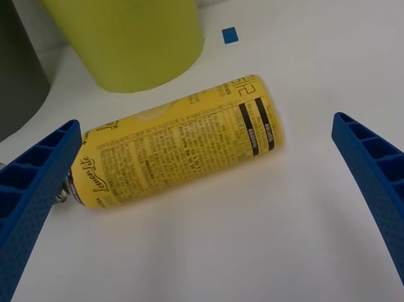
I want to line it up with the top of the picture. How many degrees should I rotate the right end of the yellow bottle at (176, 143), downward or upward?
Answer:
turn it downward by 22°
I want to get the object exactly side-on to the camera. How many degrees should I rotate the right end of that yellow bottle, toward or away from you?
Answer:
turn it away from me by 6°
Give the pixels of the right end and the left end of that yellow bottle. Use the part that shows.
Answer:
(274, 104) and (67, 187)
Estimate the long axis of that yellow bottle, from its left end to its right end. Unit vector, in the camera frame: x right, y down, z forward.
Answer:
(0.93, -0.36, -0.04)
